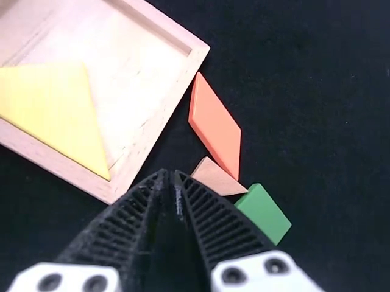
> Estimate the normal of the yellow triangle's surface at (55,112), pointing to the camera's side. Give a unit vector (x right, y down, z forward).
(0.36, -0.25, -0.90)
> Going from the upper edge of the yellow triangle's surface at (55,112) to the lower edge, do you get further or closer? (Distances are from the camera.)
closer
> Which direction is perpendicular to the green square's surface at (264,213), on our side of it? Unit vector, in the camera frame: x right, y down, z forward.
(0.36, -0.23, -0.90)
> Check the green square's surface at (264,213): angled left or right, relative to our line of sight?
right
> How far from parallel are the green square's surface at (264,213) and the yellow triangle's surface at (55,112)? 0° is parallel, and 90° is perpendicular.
1 deg
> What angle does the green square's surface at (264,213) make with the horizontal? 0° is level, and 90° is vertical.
0 deg
